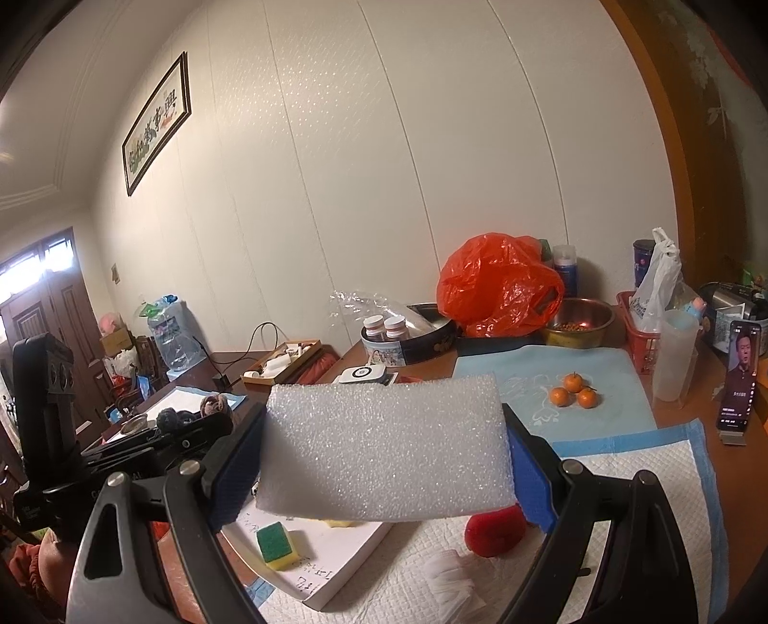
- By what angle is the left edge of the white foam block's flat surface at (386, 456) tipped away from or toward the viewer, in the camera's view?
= 5° away from the viewer
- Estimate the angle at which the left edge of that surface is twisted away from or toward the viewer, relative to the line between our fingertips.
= 5° away from the viewer
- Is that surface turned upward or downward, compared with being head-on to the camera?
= upward
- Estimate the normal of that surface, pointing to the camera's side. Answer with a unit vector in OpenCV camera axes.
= x=-0.09, y=-0.59, z=-0.81
